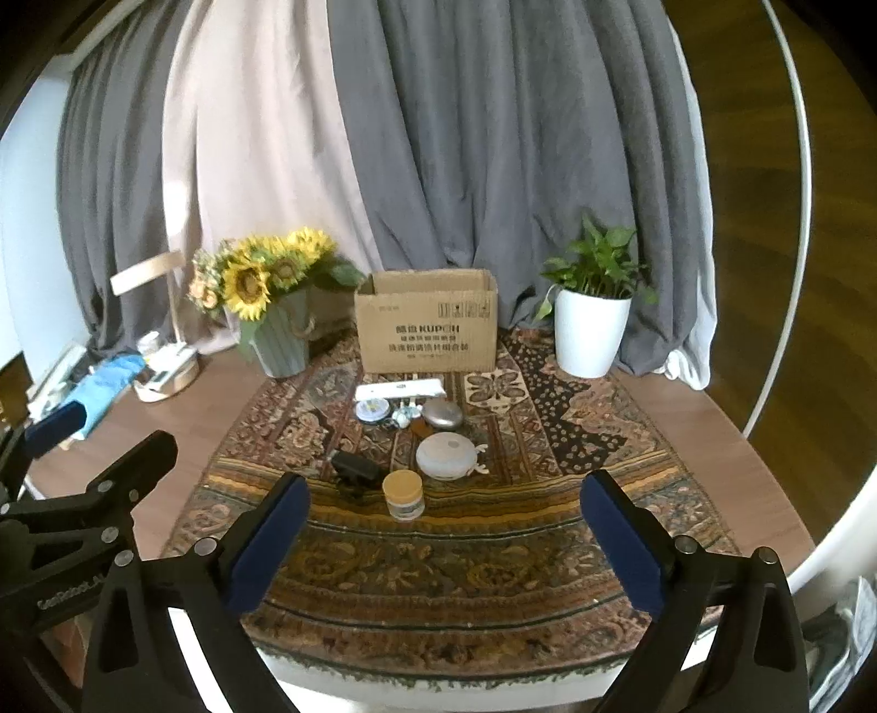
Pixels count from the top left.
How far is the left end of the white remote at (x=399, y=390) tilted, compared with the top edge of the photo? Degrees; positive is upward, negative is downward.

-5

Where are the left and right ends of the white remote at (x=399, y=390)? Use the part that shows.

(x=354, y=393) and (x=445, y=386)

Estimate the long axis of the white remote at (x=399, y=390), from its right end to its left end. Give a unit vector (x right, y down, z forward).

x=-0.99, y=0.07, z=-0.09

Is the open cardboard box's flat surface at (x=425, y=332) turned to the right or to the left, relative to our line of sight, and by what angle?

4 degrees left

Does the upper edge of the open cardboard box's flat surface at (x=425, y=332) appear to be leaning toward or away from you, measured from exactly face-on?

toward

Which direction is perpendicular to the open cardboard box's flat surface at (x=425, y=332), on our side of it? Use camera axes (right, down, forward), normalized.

x=-0.03, y=0.50, z=-0.87

